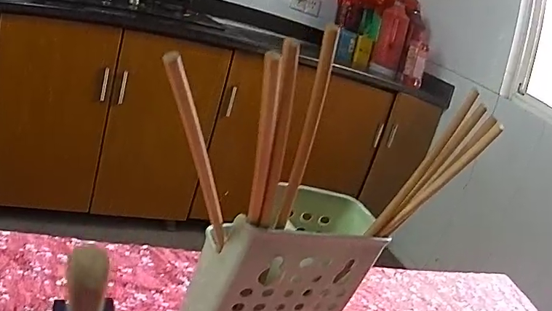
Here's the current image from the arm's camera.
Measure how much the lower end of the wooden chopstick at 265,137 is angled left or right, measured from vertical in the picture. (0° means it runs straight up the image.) 8° left
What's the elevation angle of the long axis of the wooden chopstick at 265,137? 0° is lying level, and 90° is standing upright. 62°
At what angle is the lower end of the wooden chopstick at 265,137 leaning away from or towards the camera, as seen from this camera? 43° away from the camera
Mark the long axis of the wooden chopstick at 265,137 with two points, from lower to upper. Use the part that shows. 252,224 and 275,51
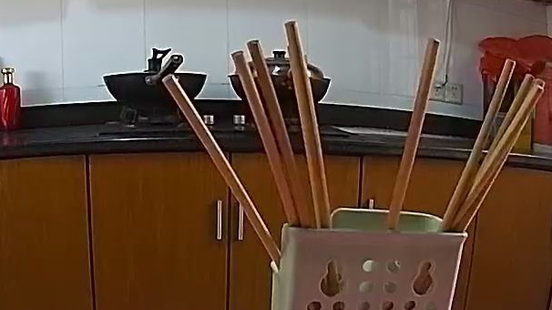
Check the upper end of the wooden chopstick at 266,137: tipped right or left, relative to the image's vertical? left
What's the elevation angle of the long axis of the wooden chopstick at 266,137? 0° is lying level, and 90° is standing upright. 61°
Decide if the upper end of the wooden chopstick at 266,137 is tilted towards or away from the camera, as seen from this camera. towards the camera
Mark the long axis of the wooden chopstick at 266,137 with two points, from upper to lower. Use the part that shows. 236,51 and 294,225
